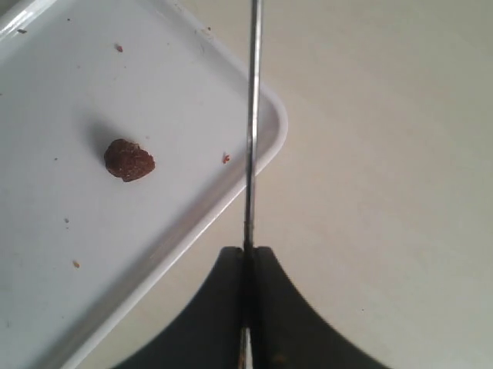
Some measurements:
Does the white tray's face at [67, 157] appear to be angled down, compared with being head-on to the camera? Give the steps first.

Normal (right, down, forward): [0.07, -0.09, -0.99]
Result: no

